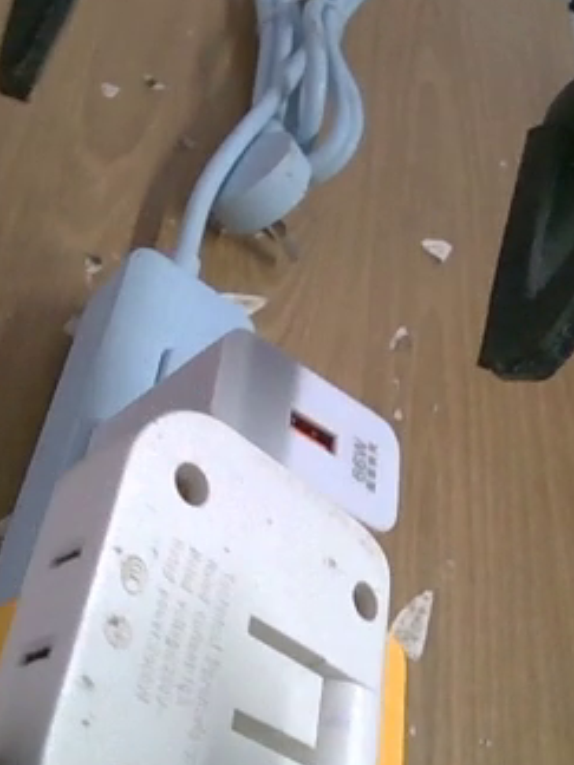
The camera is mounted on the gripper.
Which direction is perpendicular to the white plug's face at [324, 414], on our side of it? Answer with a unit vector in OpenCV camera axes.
(0.63, -0.44, -0.64)
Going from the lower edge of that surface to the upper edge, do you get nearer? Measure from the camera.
nope
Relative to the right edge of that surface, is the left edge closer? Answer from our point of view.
yep
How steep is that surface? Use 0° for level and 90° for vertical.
6°
